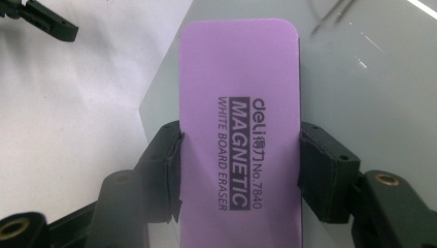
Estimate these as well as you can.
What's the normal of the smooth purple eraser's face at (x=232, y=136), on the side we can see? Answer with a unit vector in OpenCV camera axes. (-0.10, -0.03, -0.99)
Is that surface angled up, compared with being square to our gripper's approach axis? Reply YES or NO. YES
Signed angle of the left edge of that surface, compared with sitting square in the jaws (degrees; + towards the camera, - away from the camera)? -6
